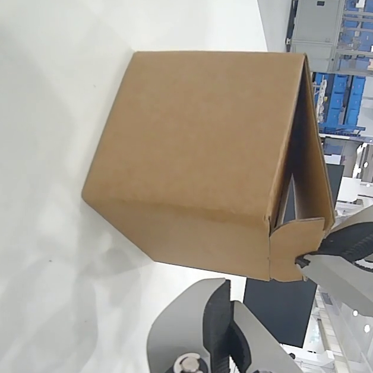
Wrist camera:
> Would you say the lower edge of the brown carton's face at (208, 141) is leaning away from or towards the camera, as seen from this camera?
Towards.
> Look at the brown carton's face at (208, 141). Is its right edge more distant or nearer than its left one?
Nearer.
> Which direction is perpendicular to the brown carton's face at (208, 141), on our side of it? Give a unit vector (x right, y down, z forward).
(-0.25, -0.52, -0.81)
